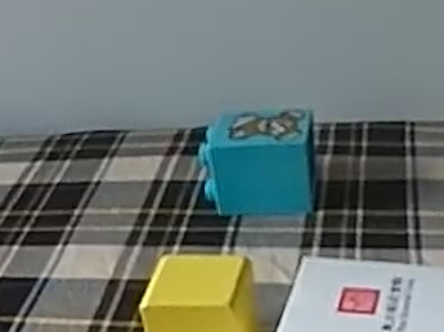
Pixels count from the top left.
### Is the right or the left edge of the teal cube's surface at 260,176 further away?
left

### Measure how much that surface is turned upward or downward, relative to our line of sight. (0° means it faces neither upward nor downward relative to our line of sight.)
down by 25 degrees

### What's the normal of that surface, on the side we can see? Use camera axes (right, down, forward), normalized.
(-0.19, 0.40, -0.89)

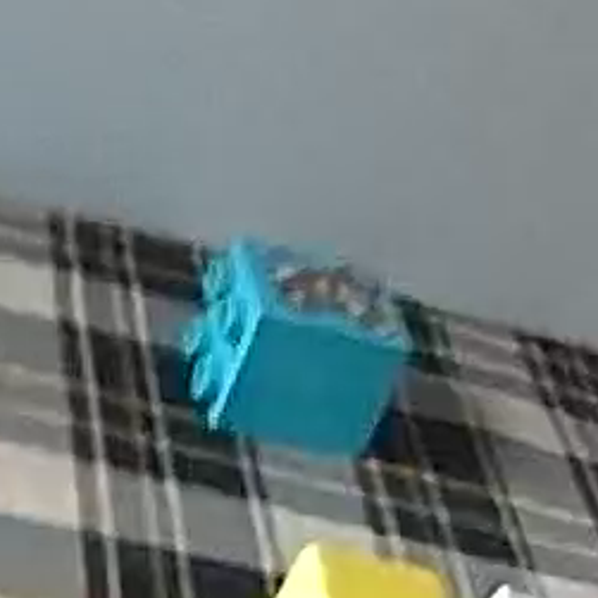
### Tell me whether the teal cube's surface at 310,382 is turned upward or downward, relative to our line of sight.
down

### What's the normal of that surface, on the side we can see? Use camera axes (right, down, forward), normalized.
(0.22, 0.46, -0.86)

